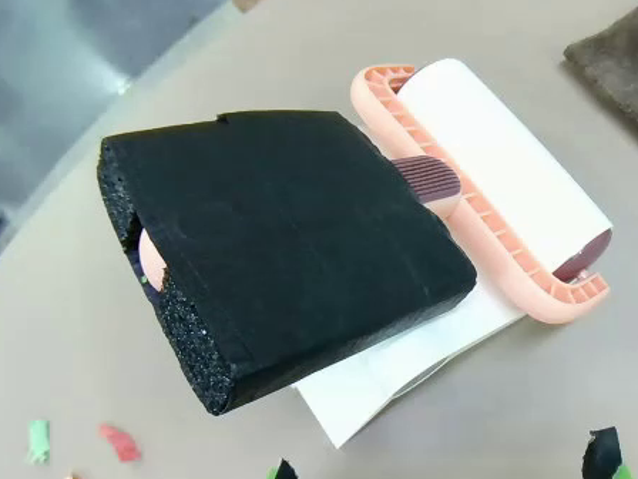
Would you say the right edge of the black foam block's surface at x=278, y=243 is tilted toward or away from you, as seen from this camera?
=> Away from me.
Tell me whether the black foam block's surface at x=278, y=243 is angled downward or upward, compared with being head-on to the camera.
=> Upward.
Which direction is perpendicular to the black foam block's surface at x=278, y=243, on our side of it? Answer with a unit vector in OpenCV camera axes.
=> x=0.34, y=-0.62, z=-0.71
